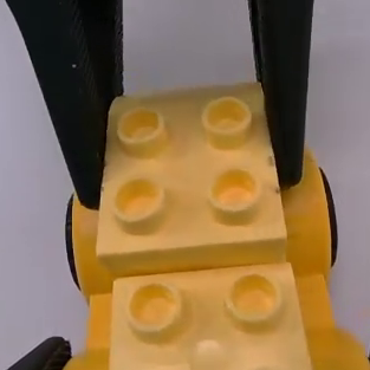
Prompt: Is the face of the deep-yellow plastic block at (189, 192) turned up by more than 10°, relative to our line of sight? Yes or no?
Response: yes

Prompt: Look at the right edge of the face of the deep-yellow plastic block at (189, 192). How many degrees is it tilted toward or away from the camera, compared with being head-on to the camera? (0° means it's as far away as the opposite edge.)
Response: 7° toward

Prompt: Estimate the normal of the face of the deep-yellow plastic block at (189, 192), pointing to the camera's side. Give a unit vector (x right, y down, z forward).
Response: x=-0.11, y=-0.51, z=-0.85

